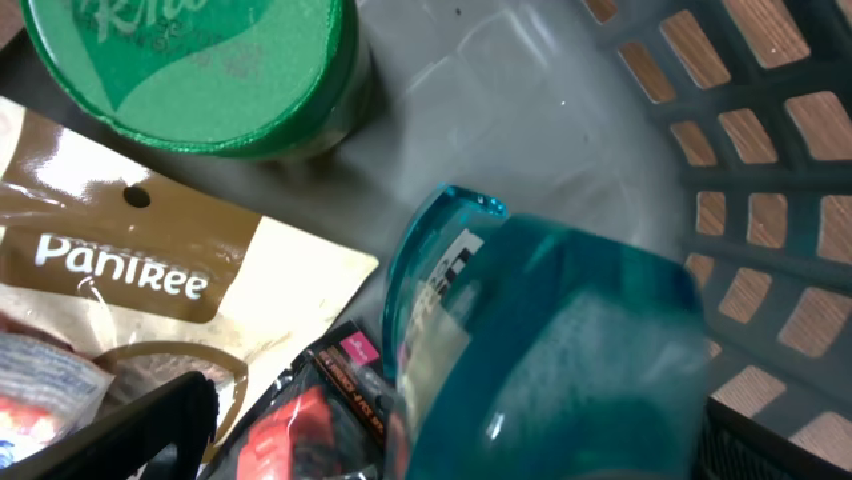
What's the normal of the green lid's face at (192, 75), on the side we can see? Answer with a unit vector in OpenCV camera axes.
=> x=0.04, y=0.19, z=-0.98
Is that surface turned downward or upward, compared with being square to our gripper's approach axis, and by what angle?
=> Up by 15°
